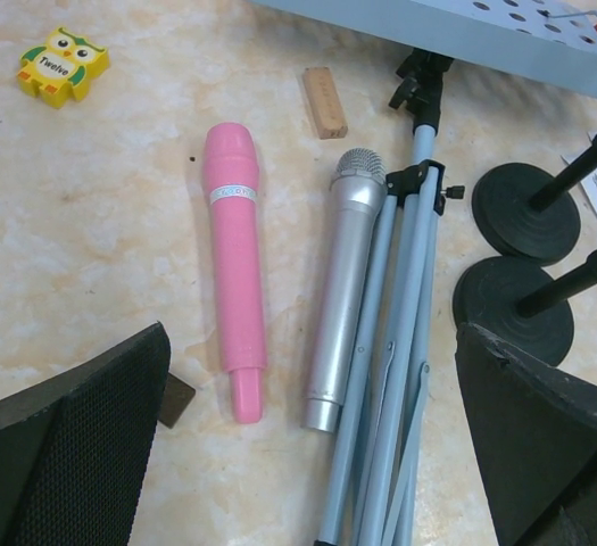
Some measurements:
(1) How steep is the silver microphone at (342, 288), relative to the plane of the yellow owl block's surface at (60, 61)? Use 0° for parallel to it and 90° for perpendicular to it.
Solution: 4°
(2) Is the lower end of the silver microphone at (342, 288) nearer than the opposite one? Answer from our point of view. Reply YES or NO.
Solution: YES
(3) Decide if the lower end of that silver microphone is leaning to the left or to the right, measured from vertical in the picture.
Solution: left
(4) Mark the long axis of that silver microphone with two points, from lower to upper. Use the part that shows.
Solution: (320, 430) and (364, 148)
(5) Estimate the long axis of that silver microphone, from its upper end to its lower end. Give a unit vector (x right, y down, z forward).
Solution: (-0.18, 0.92, -0.34)
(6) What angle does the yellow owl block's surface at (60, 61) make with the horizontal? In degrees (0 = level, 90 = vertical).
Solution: 1°
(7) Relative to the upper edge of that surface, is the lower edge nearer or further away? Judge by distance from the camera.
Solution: nearer
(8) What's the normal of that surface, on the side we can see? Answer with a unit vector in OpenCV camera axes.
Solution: (0.20, -0.38, -0.90)
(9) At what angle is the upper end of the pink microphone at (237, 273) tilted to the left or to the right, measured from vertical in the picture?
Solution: left by 4°
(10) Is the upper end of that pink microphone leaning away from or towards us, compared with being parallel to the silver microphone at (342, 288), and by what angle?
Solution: towards by 1°
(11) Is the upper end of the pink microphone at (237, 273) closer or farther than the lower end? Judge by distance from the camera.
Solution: farther
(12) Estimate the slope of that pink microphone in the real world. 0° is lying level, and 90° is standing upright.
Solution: 5°
